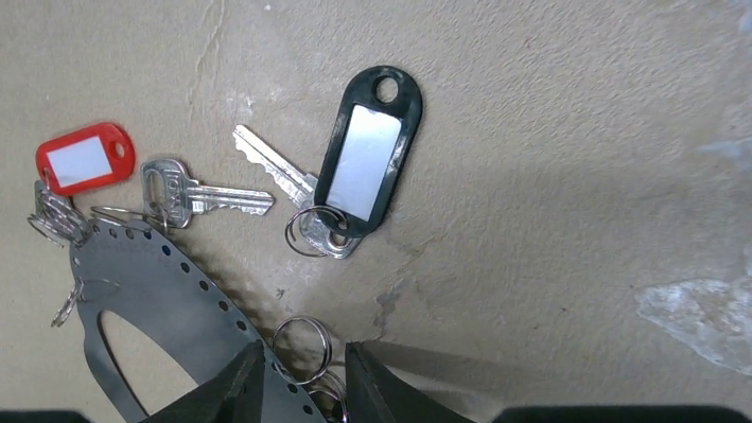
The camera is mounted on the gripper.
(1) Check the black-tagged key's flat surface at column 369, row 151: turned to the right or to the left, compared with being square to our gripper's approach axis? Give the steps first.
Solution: Normal (right, down, forward): [-0.33, 0.19, -0.93]
Fingers: [-0.10, -0.65, 0.75]
Result: To the left
